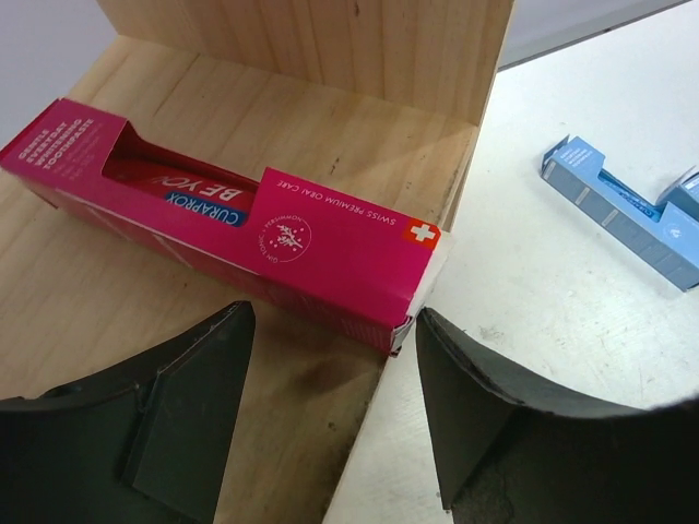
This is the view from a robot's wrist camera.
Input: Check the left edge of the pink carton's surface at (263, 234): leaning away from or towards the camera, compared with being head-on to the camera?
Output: Away.
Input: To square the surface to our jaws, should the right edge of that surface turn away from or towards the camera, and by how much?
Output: Turn it away from the camera by 8 deg.
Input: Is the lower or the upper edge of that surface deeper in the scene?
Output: Upper.
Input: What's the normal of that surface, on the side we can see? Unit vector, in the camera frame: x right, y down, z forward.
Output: [-0.15, -0.34, -0.93]
